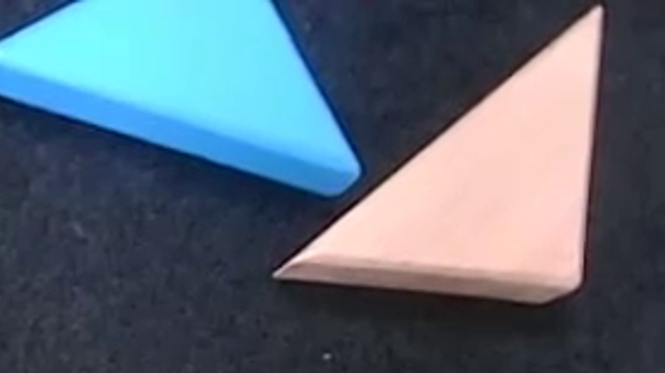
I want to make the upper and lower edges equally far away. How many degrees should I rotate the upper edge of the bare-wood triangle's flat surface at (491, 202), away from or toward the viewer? turn it 18° toward the viewer
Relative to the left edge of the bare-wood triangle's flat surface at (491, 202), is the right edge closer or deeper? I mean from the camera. deeper
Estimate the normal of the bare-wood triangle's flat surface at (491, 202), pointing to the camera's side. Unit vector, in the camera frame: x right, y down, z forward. (0.36, -0.29, -0.89)
